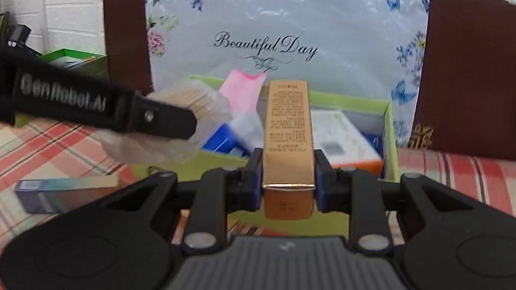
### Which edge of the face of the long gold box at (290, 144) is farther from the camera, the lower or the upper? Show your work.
Normal (right, down, forward): [-0.10, -0.67, -0.74]
Result: upper

